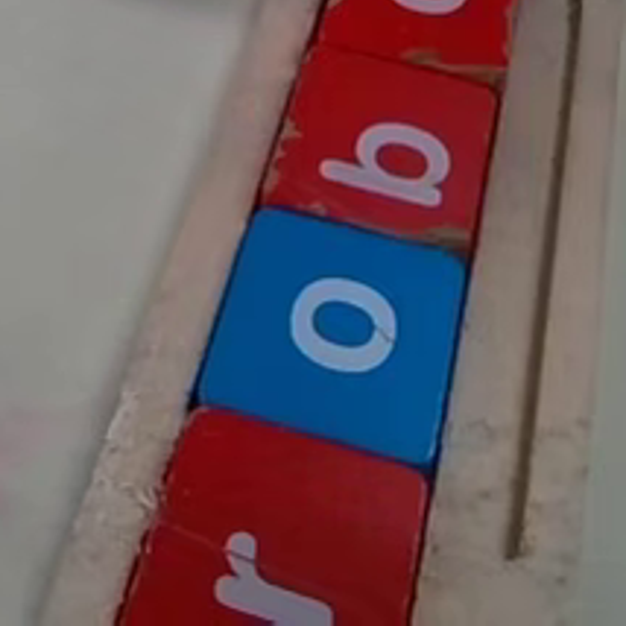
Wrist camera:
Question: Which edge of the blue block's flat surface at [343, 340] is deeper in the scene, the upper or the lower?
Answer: upper

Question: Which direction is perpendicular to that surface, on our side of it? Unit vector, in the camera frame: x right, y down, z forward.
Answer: x=0.07, y=-0.47, z=-0.88

